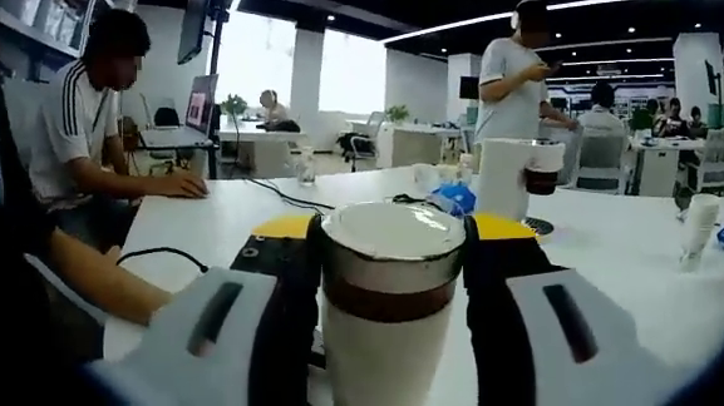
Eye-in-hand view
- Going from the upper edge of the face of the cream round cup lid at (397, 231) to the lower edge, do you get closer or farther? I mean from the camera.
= Closer.
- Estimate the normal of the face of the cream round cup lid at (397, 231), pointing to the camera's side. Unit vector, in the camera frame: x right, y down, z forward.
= x=0.05, y=-0.88, z=-0.47
